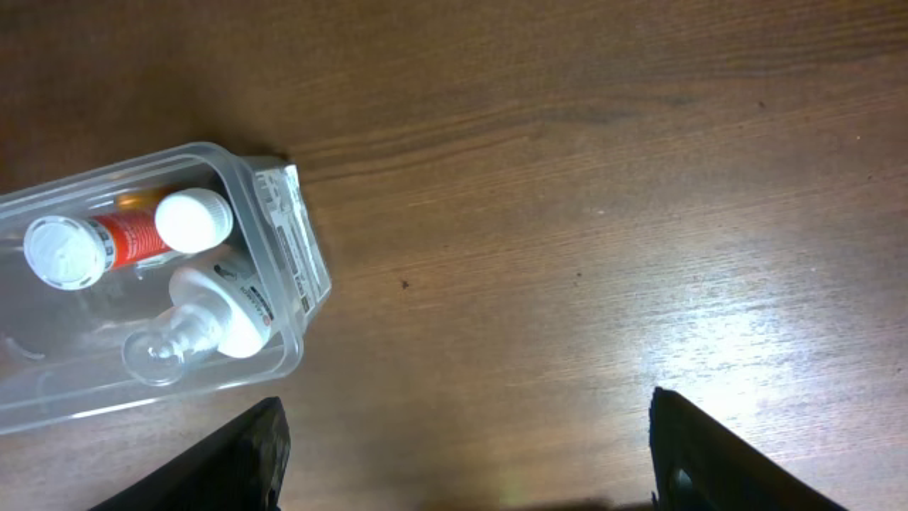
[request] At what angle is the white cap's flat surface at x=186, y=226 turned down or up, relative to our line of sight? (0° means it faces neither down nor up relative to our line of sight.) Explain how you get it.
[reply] Normal (right, down, forward): (-0.02, 0.39, -0.92)
Result: 23° down.
